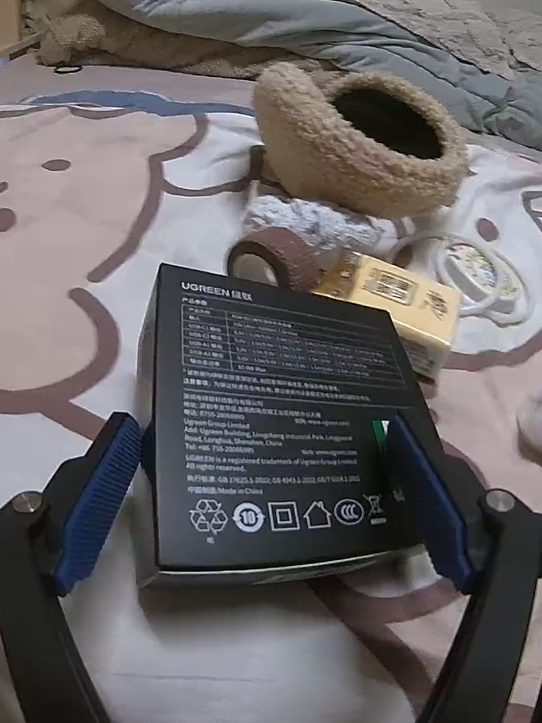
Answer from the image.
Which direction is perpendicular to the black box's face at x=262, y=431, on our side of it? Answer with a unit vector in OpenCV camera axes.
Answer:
x=0.35, y=-0.58, z=-0.73
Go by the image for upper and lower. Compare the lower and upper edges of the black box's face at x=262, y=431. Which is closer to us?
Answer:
lower
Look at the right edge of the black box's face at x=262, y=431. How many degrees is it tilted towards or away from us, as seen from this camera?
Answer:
22° away
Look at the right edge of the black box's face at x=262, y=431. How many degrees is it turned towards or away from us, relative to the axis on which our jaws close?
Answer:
19° away
